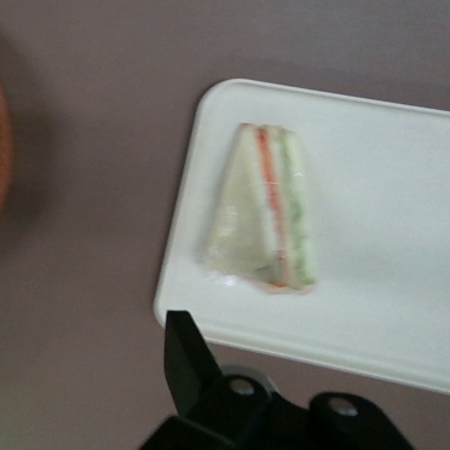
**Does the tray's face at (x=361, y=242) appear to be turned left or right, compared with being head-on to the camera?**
Right

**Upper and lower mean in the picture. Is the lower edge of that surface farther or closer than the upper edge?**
Farther

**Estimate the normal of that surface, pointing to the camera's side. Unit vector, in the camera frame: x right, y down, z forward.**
[0.16, 0.36, -0.92]

